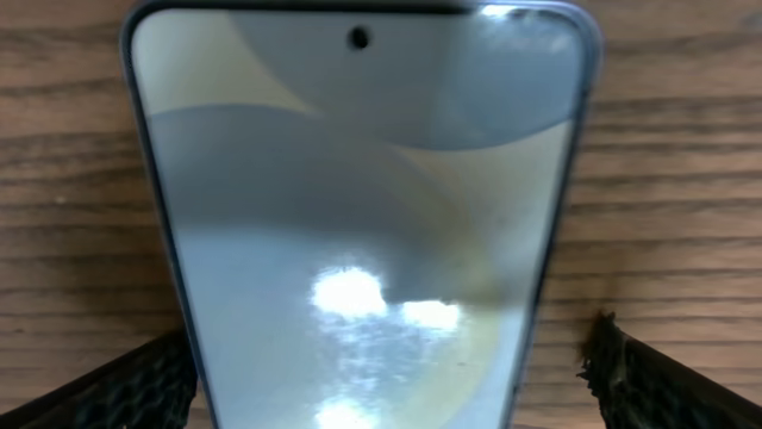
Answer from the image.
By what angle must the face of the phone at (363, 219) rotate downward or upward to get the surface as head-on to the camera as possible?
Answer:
Turn it 24° up
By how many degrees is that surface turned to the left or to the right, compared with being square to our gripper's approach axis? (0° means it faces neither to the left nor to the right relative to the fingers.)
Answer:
1° right
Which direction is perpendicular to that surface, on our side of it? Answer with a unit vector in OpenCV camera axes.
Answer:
[0.02, 0.40, -0.92]
